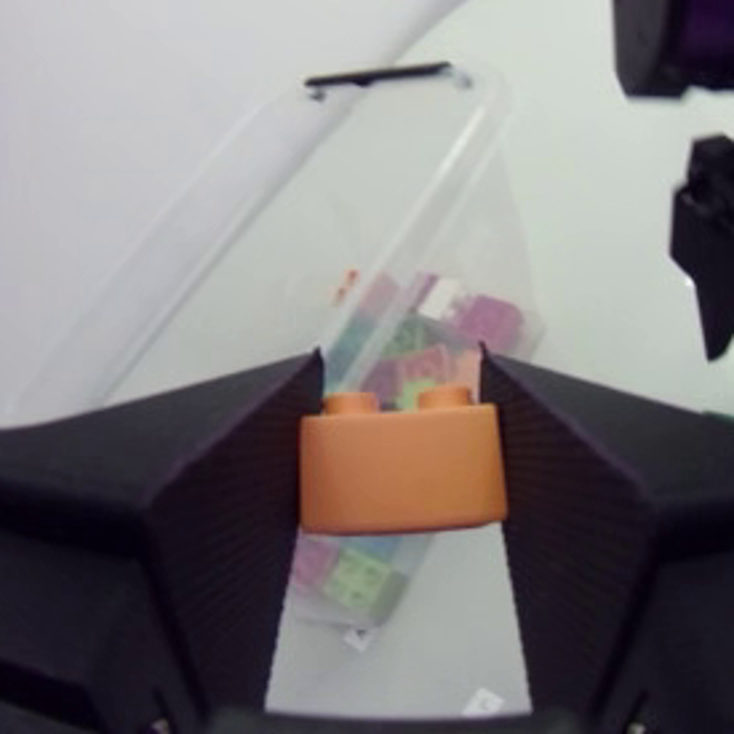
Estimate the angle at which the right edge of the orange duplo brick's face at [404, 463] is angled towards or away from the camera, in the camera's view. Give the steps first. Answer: Normal (right, down, forward): (-0.06, -0.15, -0.99)
Result: 0 deg.
